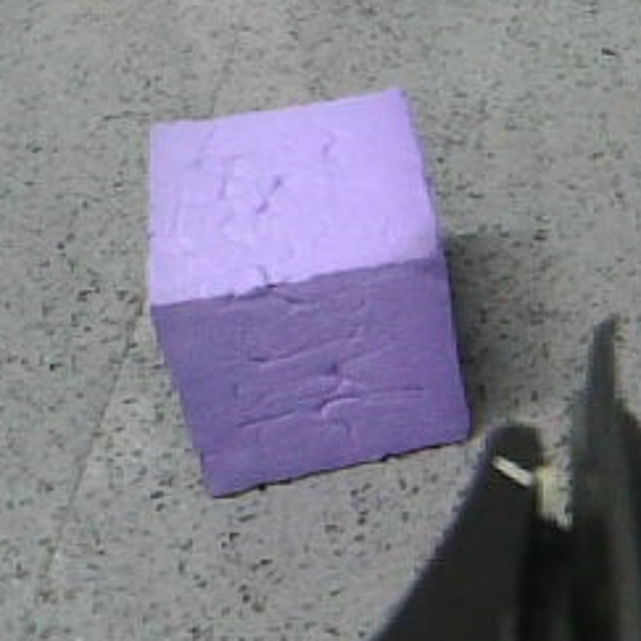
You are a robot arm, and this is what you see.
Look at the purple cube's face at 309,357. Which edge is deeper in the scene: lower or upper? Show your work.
Normal (right, down, forward): (0.11, 0.67, -0.73)
Result: Lower
